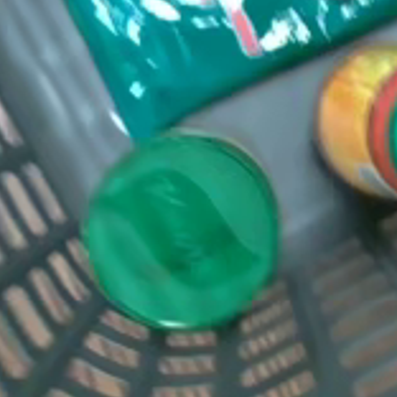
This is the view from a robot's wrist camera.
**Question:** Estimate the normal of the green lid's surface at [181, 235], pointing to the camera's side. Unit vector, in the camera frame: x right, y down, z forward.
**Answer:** (-0.06, 0.07, -1.00)

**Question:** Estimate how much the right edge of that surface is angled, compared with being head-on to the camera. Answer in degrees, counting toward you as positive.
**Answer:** 5

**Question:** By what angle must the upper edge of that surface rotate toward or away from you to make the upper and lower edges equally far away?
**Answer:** Turn it away from me by 6°.

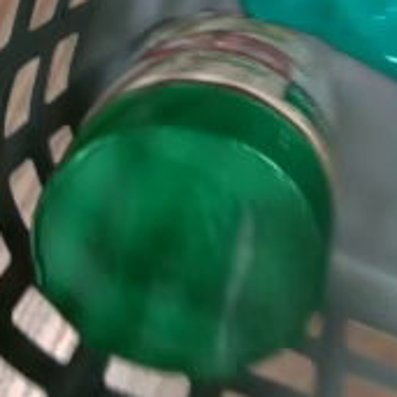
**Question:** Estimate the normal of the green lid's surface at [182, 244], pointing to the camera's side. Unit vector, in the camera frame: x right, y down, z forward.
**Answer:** (-0.14, 0.45, -0.88)

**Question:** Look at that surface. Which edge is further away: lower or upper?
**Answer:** The lower edge.

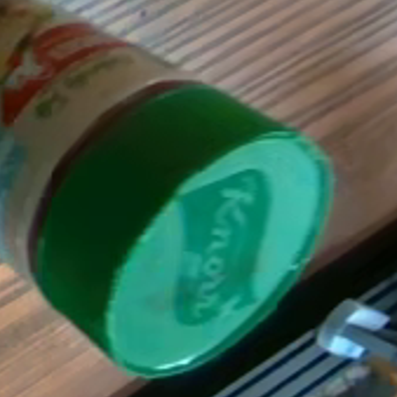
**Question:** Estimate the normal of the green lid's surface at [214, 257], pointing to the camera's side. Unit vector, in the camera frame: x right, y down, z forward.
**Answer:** (0.72, 0.50, -0.48)

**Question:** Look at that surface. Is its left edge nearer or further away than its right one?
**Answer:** Nearer.

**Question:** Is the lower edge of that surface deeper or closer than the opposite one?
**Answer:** Deeper.

